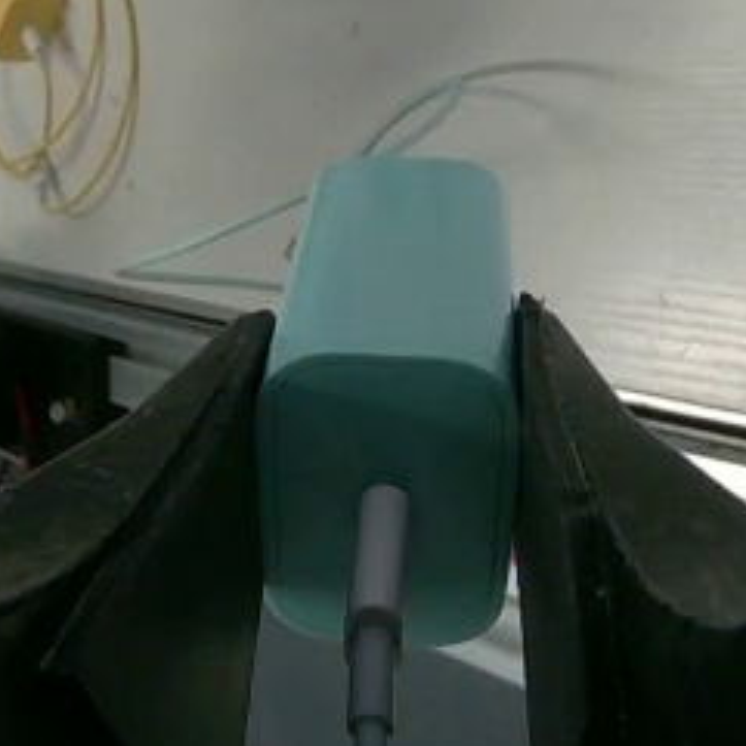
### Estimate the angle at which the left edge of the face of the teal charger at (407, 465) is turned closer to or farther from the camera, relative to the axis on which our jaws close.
2 deg farther

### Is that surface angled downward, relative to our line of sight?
Yes

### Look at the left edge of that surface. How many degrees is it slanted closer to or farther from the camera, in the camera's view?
4 deg farther

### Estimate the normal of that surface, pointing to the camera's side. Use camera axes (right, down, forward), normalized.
[-0.09, 0.48, -0.87]

